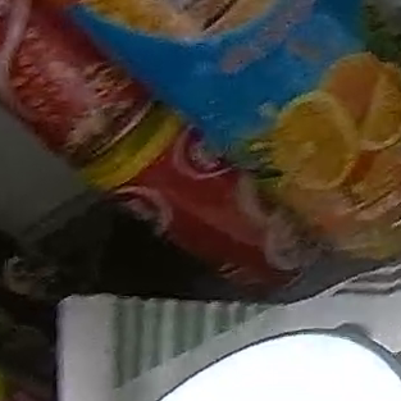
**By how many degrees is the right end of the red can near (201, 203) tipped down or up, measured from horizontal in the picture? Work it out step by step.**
Ends: right (294, 277); left (109, 130)
Result: 38° down.

